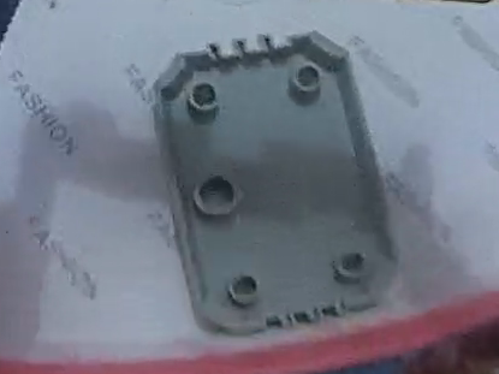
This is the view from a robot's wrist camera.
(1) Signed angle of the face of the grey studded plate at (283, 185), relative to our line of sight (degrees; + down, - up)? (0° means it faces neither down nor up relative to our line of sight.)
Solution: -1
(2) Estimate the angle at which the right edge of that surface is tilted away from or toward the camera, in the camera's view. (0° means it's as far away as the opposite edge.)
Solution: 9 degrees away
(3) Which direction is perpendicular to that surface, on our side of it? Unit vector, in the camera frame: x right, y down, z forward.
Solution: x=0.12, y=-0.01, z=-0.99
